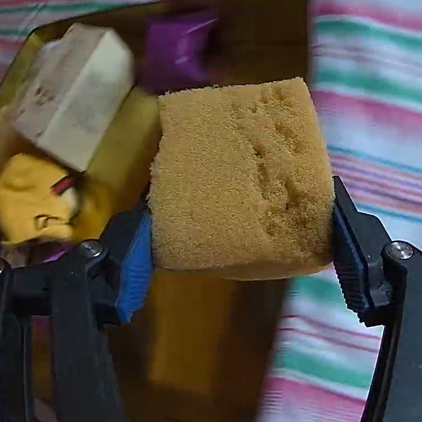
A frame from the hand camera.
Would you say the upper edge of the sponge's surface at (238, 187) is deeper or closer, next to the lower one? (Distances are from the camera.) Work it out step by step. Normal (right, down, forward): (-0.11, -0.22, -0.97)
Result: deeper
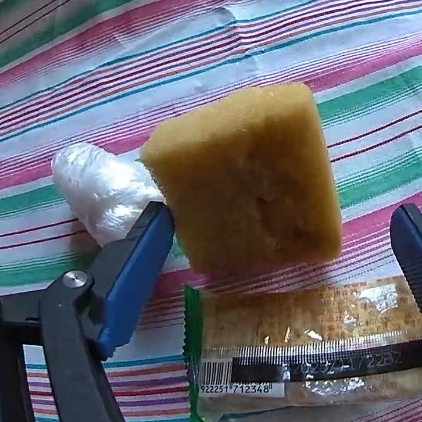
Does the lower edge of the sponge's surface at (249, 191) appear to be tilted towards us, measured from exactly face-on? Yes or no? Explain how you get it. Normal (right, down, forward): (-0.08, 0.62, -0.78)
Result: no
